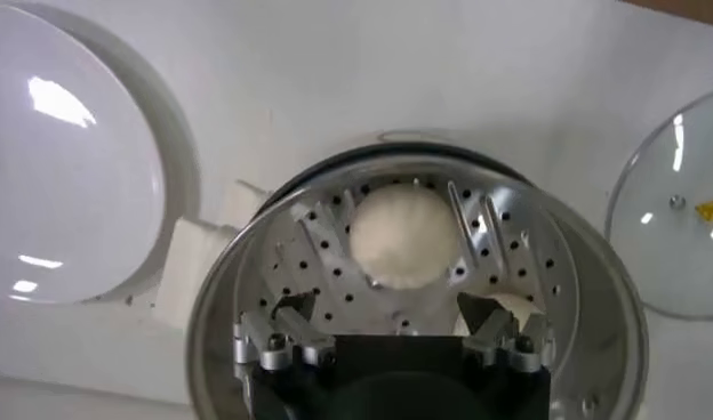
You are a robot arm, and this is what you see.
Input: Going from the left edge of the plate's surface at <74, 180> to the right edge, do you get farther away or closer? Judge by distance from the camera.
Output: closer
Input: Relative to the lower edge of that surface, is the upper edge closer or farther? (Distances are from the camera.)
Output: closer
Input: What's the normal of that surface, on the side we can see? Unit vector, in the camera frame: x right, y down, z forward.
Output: (-0.07, 0.30, -0.95)
